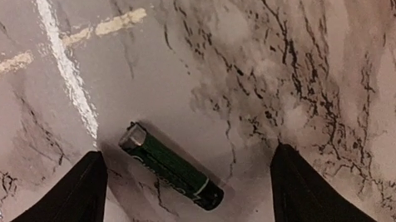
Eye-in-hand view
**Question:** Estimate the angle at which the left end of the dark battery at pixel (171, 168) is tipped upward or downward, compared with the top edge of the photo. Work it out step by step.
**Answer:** Ends: left (124, 129); right (220, 203)
Result: up by 38 degrees

